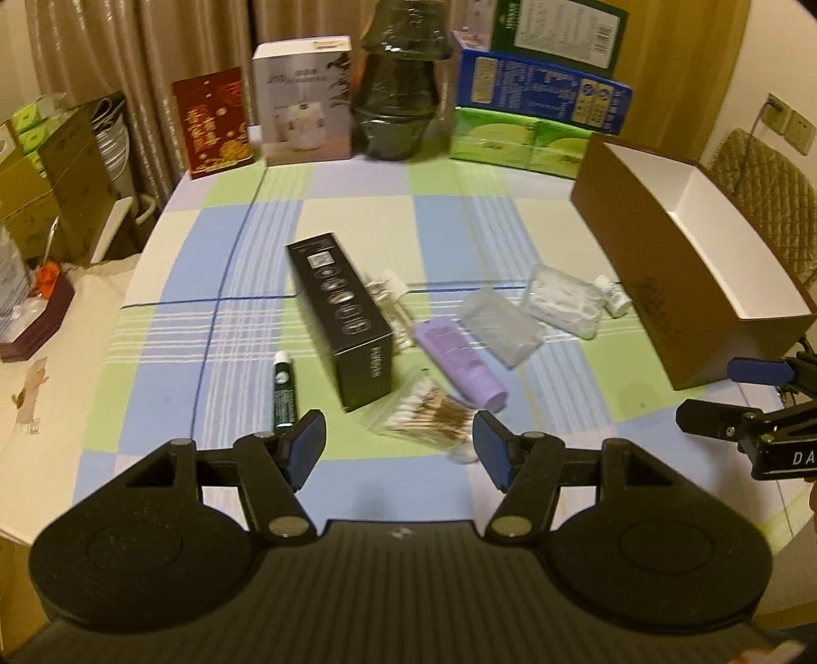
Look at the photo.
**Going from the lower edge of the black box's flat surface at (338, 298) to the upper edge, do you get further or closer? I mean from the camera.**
Further.

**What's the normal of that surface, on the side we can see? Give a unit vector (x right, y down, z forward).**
x=0.07, y=-0.62, z=-0.78

